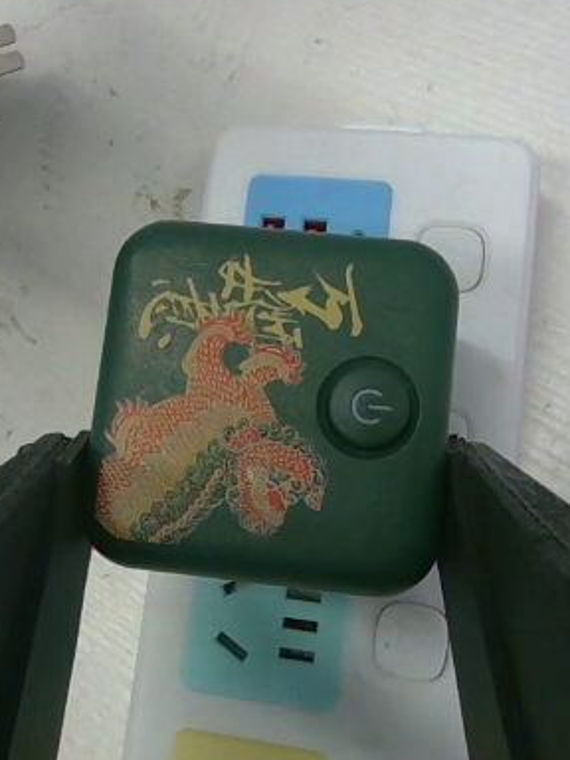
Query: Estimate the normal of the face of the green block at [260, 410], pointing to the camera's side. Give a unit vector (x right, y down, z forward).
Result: (-0.06, -0.12, -0.99)
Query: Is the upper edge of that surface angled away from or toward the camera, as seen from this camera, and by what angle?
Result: away from the camera by 5°
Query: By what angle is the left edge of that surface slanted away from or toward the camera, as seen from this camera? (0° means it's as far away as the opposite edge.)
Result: away from the camera by 5°
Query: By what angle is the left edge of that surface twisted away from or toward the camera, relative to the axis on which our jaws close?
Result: away from the camera by 4°
